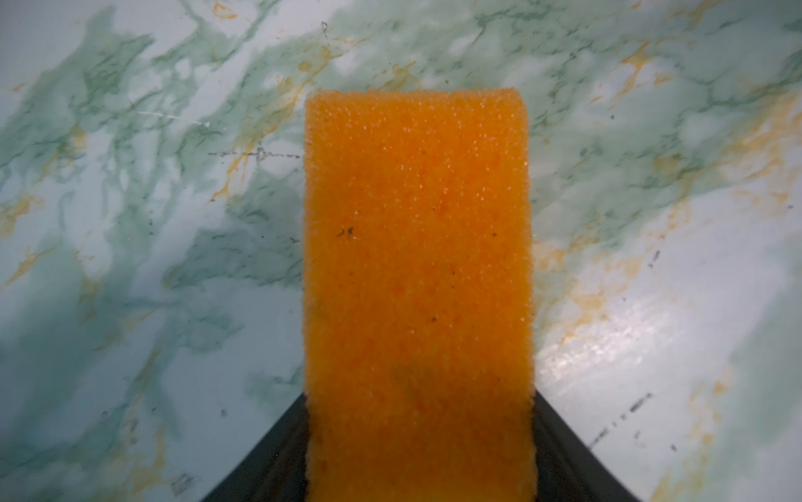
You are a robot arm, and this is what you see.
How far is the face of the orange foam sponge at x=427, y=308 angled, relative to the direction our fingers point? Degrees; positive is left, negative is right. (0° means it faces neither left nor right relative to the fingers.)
2
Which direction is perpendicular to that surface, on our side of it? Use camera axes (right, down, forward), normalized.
x=-0.08, y=-0.01, z=-1.00
